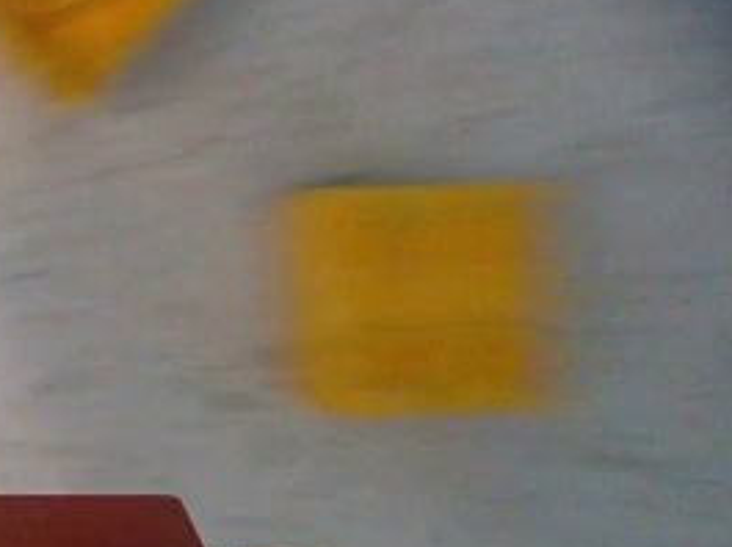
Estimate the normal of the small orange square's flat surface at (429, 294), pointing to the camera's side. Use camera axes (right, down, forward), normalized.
[0.32, 0.04, -0.95]
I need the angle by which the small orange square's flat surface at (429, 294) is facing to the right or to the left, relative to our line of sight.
right by 21°
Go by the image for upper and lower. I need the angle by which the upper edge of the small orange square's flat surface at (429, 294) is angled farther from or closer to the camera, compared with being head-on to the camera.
closer by 3°
